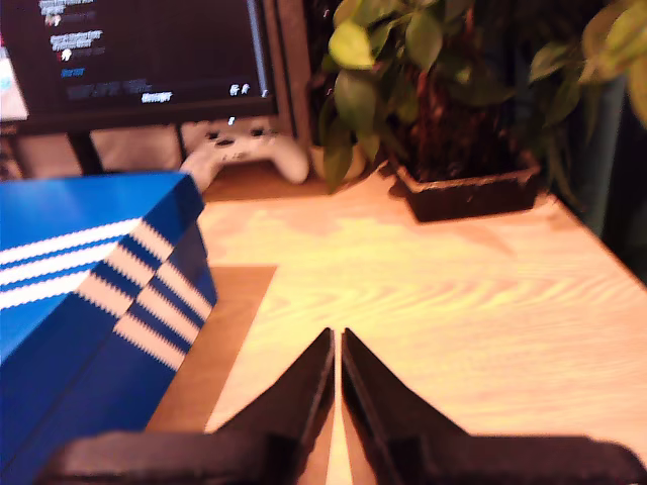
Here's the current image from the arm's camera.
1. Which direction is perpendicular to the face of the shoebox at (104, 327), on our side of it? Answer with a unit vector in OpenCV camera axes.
x=0.99, y=0.03, z=-0.15
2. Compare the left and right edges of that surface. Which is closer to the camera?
the left edge
